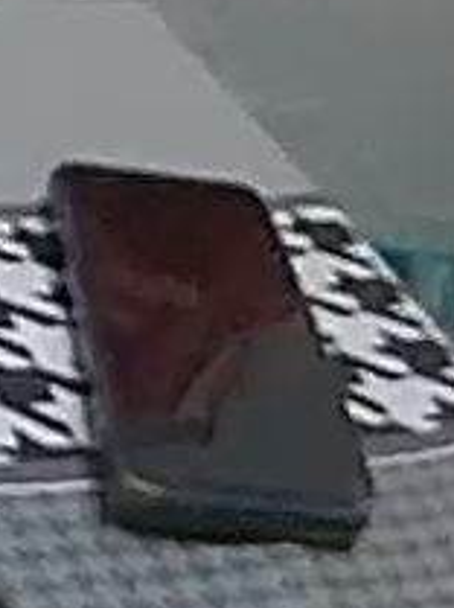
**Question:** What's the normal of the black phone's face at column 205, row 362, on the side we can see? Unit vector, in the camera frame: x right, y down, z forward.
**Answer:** [0.29, -0.82, -0.48]

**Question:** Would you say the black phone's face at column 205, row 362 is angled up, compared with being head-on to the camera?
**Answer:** yes

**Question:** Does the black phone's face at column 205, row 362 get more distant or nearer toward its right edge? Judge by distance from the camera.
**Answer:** more distant

